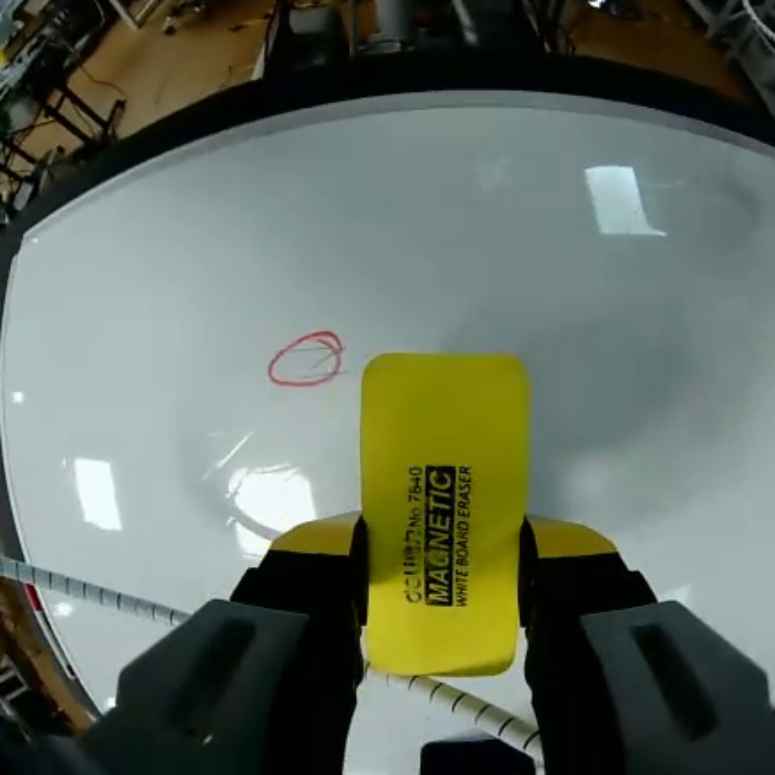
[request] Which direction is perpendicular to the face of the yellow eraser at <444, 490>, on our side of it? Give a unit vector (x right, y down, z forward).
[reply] x=-0.11, y=-0.17, z=-0.98
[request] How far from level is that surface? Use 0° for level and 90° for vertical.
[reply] 9 degrees
